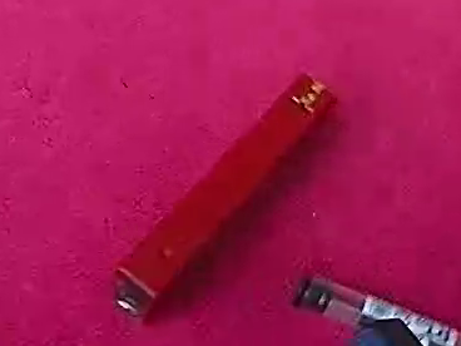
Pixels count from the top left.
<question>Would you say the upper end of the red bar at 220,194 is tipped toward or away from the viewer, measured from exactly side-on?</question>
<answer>Away.</answer>
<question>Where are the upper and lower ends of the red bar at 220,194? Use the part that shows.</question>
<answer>321,81 and 115,303</answer>
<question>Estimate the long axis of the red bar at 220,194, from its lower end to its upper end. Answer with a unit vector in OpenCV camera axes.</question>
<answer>[0.60, -0.64, 0.49]</answer>
